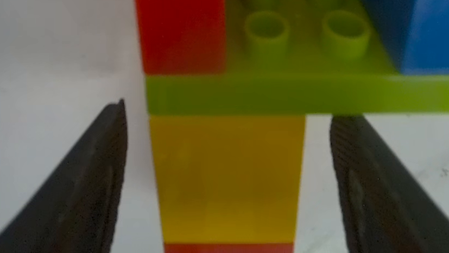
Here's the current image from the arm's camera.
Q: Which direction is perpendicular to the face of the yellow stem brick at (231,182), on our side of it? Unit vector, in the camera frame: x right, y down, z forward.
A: (0.01, 0.76, -0.65)
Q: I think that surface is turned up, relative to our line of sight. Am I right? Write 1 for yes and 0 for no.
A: 0
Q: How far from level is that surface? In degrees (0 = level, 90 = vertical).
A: 2°
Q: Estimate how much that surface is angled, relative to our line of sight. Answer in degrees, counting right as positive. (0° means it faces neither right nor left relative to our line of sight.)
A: 3
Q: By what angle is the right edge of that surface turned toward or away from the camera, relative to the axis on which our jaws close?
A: away by 1°
